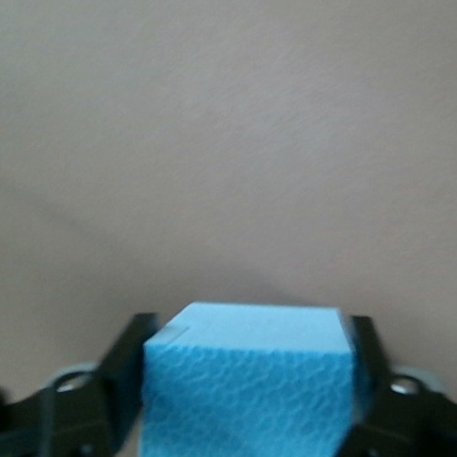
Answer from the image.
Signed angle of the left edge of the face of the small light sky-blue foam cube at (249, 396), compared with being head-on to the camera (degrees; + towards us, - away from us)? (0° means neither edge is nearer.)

-4

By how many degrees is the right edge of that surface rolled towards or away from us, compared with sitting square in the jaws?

0°

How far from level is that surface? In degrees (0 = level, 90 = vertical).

3°

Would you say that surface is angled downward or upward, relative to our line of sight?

down

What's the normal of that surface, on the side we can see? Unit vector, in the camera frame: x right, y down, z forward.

(-0.11, 0.07, -0.99)

